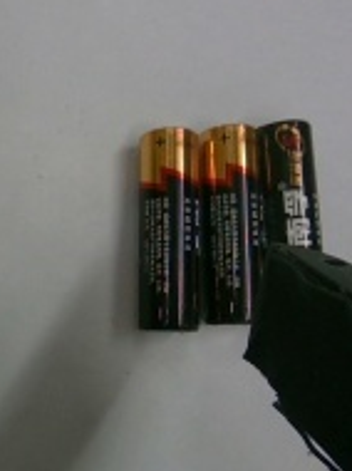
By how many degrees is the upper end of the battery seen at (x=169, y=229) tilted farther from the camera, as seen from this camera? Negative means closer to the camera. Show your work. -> Ends: upper (x=170, y=127); lower (x=169, y=329)
Axis, lower to upper (right, down, forward): x=0.00, y=-0.99, z=0.15
Result: 10
